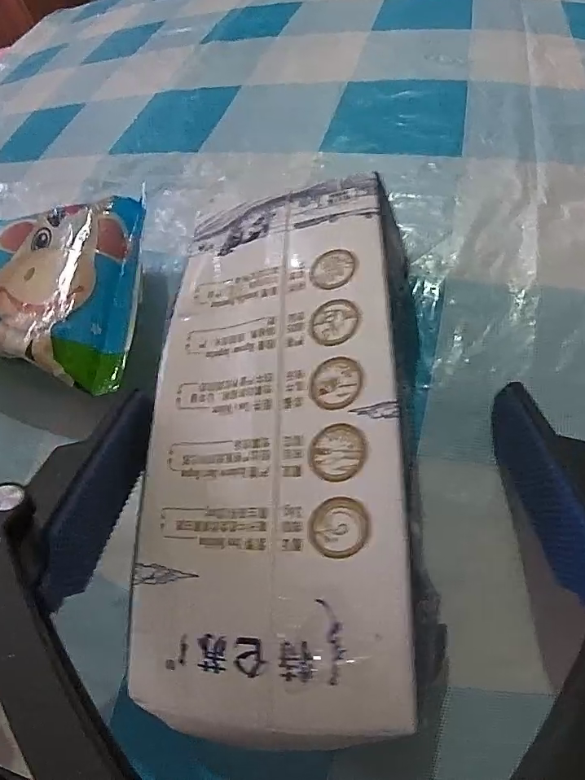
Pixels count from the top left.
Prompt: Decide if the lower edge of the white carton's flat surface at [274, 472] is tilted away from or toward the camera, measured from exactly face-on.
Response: Toward the camera

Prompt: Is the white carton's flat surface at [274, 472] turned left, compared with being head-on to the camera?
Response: Yes

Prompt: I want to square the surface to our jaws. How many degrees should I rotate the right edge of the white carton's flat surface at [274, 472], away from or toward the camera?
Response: Turn it 18 degrees away from the camera

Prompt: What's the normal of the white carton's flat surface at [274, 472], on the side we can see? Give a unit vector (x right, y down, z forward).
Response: (-0.37, -0.44, -0.82)

